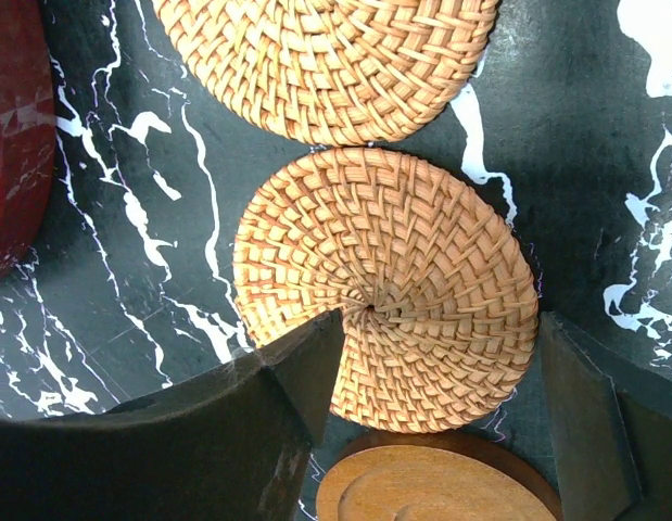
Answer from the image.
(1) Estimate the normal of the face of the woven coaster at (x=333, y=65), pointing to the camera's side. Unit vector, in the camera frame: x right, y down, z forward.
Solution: x=-0.43, y=0.42, z=-0.80
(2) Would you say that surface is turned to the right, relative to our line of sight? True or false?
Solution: false
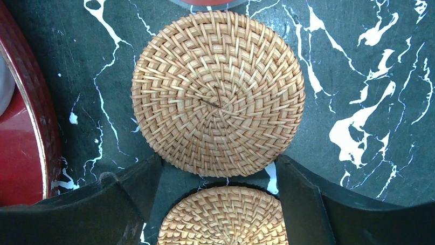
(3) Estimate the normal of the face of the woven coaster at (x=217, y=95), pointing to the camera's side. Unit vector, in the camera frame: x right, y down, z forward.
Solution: x=-0.05, y=0.29, z=-0.96
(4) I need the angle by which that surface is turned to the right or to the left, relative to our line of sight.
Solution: 3 degrees to the left
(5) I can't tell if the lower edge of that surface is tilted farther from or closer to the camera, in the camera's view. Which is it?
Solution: farther from the camera
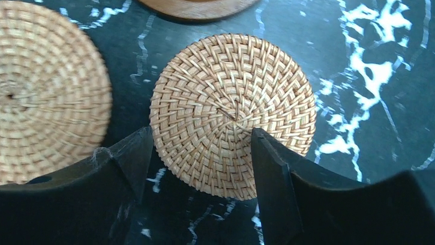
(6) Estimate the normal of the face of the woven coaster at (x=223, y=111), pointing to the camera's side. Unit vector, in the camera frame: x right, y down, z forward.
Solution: x=0.05, y=0.19, z=-0.98
